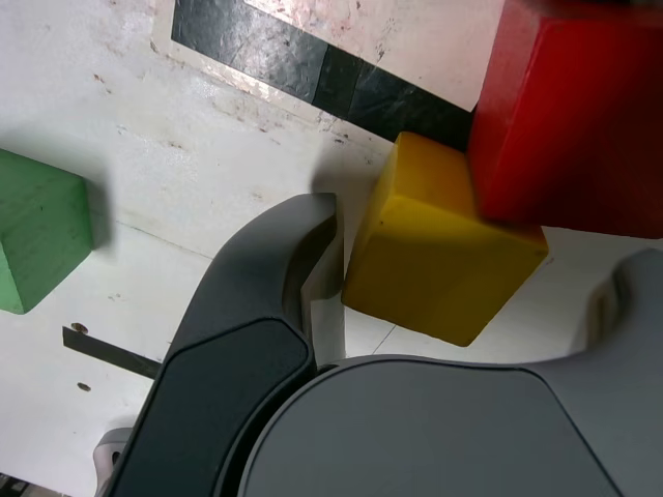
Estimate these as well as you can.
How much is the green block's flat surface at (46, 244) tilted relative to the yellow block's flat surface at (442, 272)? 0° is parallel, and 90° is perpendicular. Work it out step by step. Normal (right, down, forward): [0.95, 0.30, 0.01]
Other normal: [-0.22, 0.59, -0.77]
Result: 87°.
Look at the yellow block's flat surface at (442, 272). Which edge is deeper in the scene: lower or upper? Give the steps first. Normal (right, down, forward): [-0.22, 0.59, -0.77]
Result: Lower.
